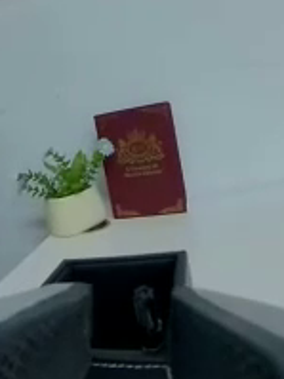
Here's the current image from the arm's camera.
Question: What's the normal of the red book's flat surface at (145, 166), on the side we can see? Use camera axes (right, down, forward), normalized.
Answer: x=-0.23, y=0.27, z=-0.93

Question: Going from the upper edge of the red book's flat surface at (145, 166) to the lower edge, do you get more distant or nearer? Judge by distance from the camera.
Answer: More distant.

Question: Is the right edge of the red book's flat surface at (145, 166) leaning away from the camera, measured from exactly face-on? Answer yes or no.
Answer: No.

